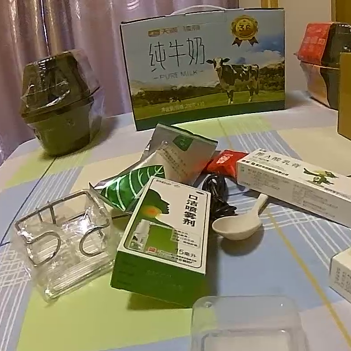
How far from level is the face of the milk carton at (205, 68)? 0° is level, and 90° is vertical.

90 deg

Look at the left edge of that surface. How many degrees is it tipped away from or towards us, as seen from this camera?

towards us by 9 deg

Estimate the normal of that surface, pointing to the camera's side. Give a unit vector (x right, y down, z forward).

[0.09, 0.40, -0.91]

